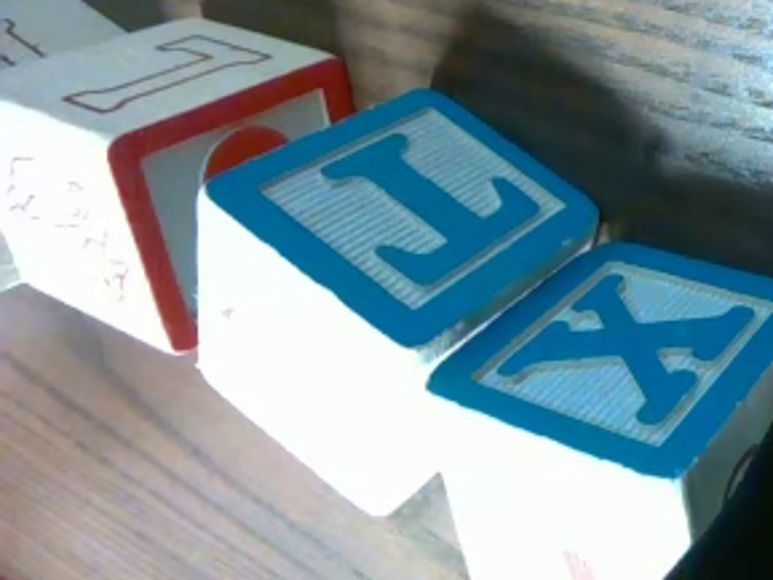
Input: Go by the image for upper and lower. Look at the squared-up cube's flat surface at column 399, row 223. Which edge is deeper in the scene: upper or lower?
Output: upper
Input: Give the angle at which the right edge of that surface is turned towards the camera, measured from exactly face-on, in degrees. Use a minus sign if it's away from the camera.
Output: -1
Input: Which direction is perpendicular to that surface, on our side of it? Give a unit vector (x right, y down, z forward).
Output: x=0.00, y=-0.63, z=-0.78
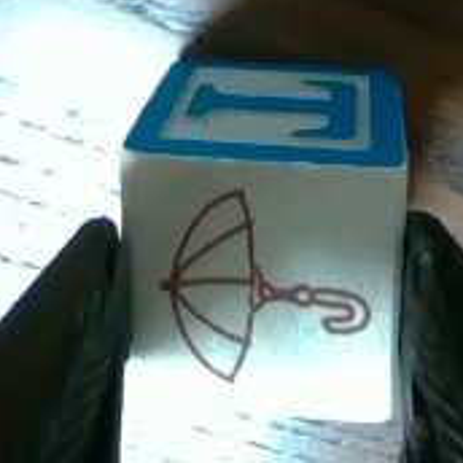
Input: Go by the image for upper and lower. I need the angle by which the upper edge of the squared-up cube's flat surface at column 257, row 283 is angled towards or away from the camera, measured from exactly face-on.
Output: towards by 28°
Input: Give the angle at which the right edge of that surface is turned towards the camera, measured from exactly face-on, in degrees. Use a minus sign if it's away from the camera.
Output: 4
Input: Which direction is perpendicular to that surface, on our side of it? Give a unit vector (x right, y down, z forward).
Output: x=-0.08, y=0.42, z=-0.90
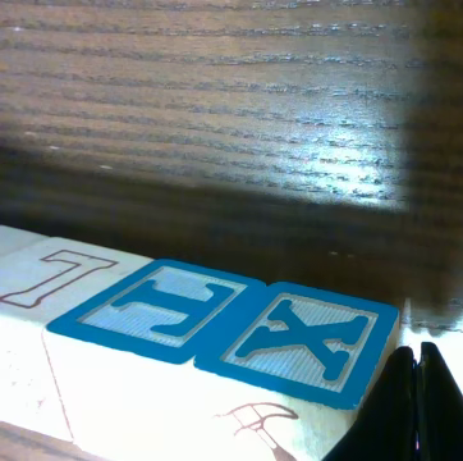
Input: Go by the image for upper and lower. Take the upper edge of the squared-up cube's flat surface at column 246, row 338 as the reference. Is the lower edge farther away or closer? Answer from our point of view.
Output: closer
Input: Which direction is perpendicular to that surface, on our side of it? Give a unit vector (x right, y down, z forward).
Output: x=-0.14, y=-0.84, z=-0.53
